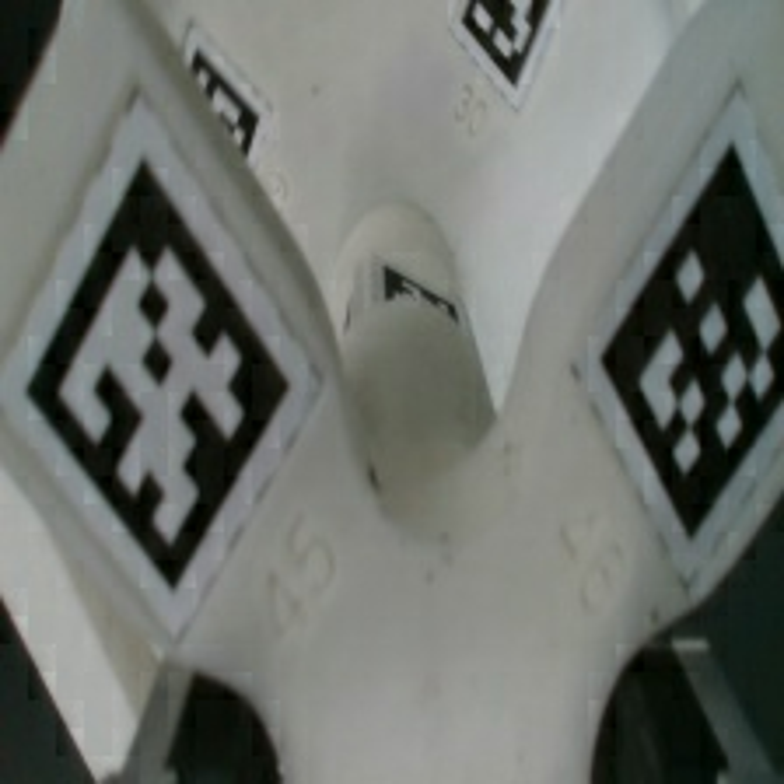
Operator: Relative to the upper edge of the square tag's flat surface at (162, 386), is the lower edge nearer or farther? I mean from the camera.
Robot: farther
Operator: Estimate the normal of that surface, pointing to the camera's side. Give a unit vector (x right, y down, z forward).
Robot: x=0.12, y=0.38, z=-0.92
